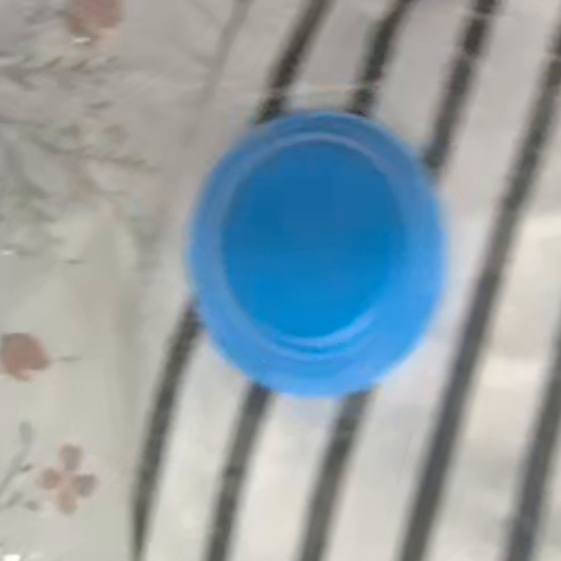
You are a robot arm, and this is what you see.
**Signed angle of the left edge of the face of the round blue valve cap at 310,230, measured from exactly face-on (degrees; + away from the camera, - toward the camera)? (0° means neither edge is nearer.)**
10

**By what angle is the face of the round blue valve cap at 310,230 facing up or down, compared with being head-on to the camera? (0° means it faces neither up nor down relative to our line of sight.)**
3° up

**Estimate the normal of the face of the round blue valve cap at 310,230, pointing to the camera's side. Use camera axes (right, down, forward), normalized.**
[-0.19, 0.00, -0.98]

